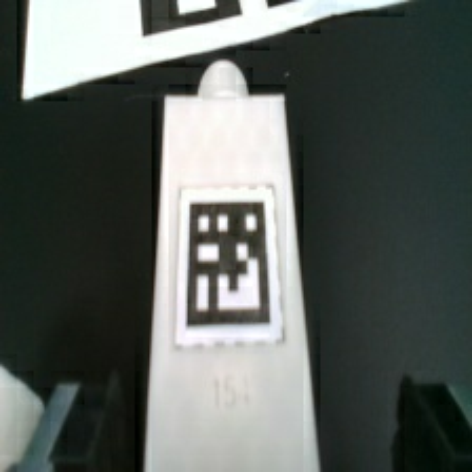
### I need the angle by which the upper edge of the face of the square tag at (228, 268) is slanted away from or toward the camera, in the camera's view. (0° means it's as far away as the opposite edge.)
Away from the camera by 30°

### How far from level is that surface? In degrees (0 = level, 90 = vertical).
1°

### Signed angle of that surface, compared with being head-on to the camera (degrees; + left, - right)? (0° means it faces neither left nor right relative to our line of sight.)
0

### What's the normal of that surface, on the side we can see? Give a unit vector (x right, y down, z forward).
x=0.01, y=-0.54, z=-0.84

